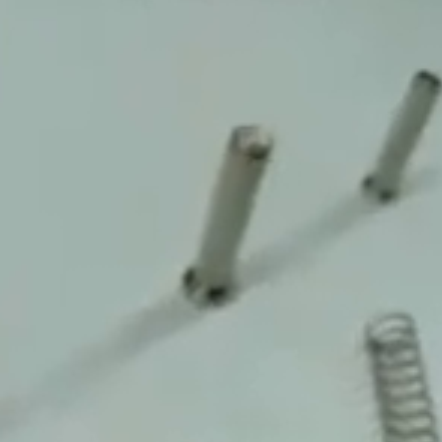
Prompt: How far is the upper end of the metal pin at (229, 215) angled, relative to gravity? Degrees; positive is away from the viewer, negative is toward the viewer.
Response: 0

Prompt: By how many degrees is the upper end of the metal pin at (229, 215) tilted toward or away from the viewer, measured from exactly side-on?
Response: 38 degrees toward.

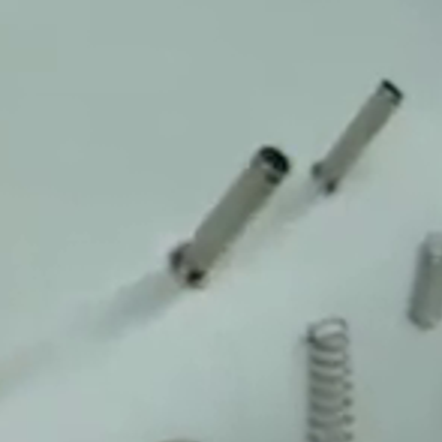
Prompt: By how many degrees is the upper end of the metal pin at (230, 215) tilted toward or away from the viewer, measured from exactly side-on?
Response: 41 degrees toward.

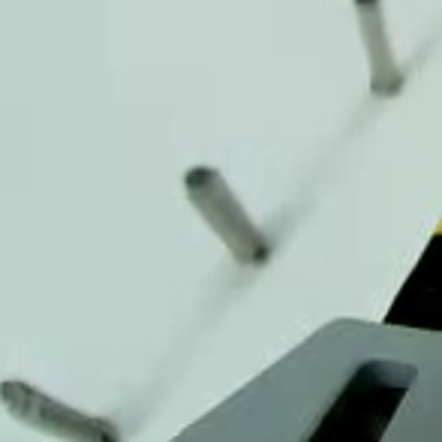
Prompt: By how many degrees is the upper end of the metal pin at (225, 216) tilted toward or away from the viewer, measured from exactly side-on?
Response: 54 degrees toward.

